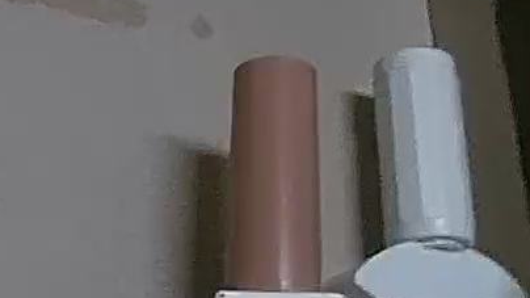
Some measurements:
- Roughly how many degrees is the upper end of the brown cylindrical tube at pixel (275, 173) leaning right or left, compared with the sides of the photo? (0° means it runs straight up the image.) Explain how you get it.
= Ends: upper (274, 57); lower (275, 289)
Result: 0 degrees
